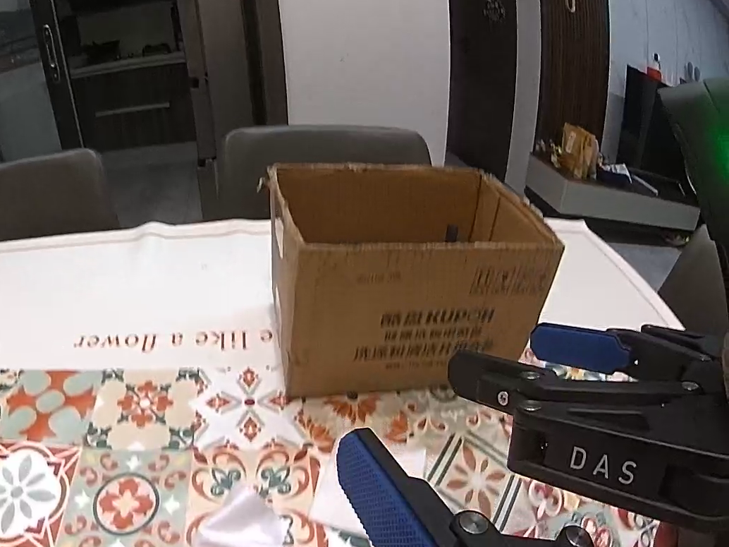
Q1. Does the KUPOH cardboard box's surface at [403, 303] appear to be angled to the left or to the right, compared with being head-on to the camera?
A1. Right.

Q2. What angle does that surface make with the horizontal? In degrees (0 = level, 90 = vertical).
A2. 87°.

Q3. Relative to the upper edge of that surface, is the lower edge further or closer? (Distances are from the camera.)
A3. Further.

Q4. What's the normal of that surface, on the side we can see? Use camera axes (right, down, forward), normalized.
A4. [0.25, 0.58, -0.78]

